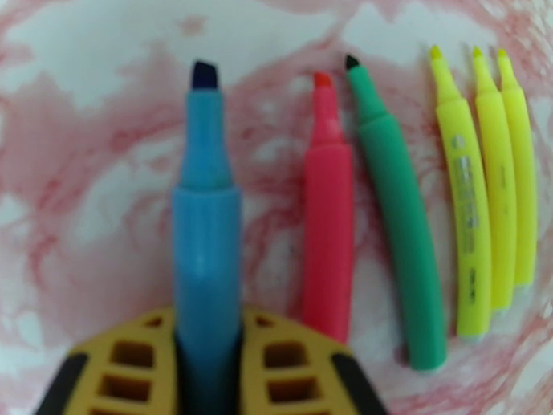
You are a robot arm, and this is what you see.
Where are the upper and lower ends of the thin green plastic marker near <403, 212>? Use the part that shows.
<347, 56> and <427, 371>
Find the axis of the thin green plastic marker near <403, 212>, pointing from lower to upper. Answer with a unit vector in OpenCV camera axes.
(-0.28, -0.96, 0.02)
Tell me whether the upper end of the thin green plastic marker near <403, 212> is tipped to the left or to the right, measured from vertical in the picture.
to the left
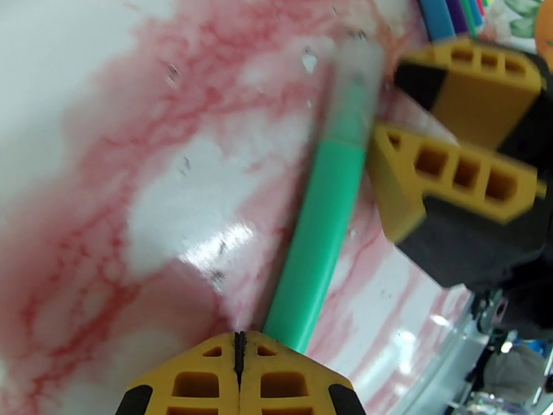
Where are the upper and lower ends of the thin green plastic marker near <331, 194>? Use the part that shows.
<363, 37> and <282, 347>
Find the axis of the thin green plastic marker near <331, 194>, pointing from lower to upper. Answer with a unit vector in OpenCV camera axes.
(0.28, -0.96, 0.04)
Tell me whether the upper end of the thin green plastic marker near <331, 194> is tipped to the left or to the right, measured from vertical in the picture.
to the right
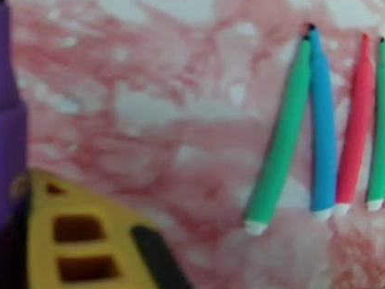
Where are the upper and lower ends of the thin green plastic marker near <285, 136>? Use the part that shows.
<306, 35> and <250, 233>
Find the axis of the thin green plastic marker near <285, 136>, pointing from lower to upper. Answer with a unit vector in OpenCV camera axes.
(0.34, -0.90, 0.25)
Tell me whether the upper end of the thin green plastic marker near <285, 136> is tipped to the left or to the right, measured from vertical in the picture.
to the right
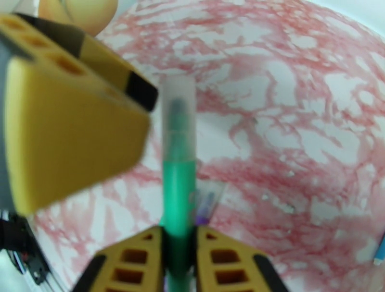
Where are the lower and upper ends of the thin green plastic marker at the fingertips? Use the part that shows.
<178, 291> and <178, 76>
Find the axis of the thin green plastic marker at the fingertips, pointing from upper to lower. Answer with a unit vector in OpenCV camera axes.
(0.00, 1.00, -0.03)
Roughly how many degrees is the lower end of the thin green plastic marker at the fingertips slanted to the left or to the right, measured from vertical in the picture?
0 deg
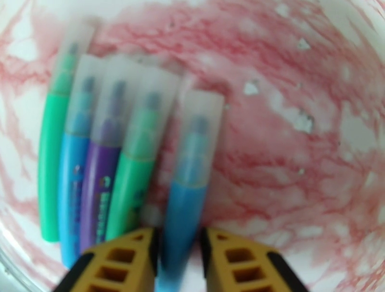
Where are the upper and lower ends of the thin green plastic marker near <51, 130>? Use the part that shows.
<81, 22> and <51, 241>
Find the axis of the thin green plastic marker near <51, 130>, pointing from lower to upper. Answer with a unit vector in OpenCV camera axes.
(0.26, -0.96, -0.14)
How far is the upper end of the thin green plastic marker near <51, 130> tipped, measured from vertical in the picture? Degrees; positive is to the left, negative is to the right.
-8
